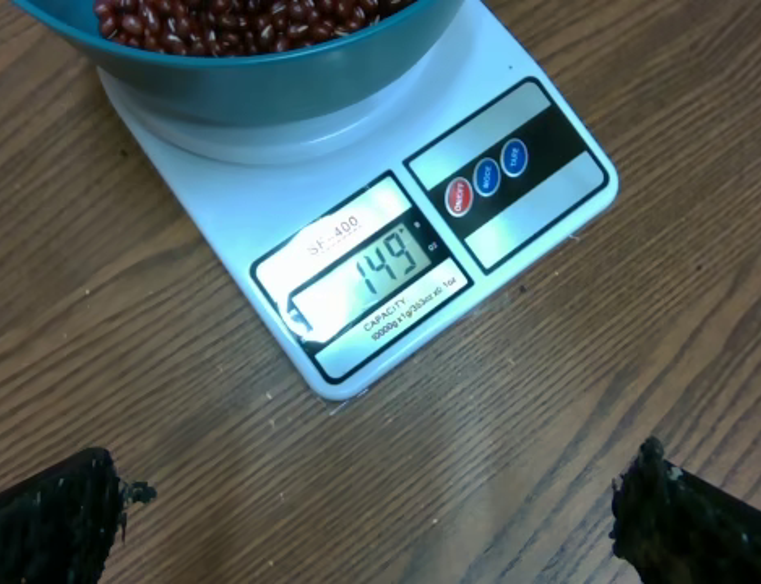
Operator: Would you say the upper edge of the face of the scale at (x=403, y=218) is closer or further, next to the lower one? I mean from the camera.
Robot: further
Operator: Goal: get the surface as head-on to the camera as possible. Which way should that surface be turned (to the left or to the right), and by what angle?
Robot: turn it 6° to the left
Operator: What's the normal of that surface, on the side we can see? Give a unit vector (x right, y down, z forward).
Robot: (0.06, -0.13, -0.99)
